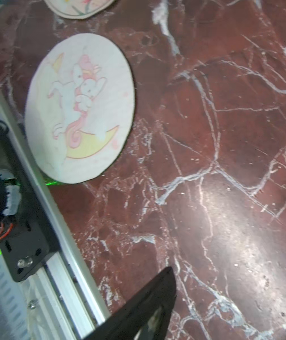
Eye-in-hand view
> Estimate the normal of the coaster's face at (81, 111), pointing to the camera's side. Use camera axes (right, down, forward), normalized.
x=-0.71, y=-0.05, z=-0.71
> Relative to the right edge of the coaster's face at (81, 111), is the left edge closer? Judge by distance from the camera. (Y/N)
N
